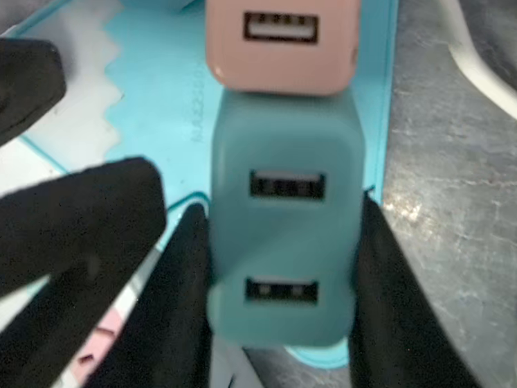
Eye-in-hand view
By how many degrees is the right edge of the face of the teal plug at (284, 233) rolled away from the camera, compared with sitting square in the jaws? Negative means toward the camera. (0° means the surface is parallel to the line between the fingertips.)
-4
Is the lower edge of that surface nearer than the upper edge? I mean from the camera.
No.
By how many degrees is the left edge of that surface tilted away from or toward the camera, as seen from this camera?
3° away.
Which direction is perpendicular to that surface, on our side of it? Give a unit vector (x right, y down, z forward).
(-0.09, 0.47, -0.88)
